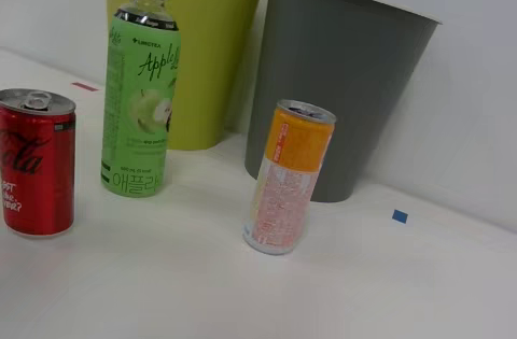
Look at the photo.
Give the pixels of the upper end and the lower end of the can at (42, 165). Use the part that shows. (43, 91) and (40, 235)
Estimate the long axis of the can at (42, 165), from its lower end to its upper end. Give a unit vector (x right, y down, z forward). (0.29, -0.89, -0.35)
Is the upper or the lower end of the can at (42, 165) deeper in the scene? The lower end
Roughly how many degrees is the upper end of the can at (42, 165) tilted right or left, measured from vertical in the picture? Right by 1 degree
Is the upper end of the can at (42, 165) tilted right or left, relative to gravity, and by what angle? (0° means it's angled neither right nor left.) Right by 2 degrees
